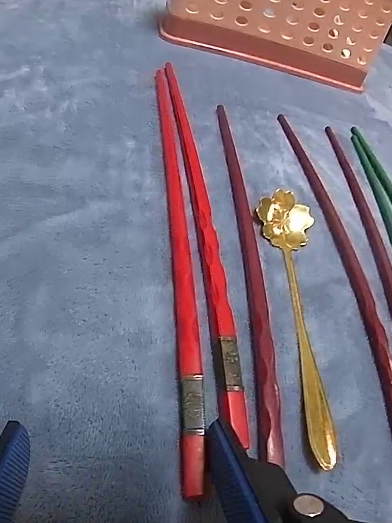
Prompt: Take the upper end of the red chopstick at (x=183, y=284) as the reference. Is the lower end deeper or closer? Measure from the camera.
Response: Closer

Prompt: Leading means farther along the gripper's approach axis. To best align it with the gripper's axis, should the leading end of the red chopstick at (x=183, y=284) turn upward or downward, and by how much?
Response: Turn it down by 46°

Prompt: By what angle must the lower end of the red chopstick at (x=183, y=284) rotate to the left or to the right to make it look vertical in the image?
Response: Turn it left by 5°

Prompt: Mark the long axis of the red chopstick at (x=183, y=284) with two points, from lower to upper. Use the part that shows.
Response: (x=194, y=499) and (x=158, y=70)

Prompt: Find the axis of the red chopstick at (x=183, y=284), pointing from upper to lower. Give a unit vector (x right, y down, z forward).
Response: x=0.09, y=0.80, z=-0.59

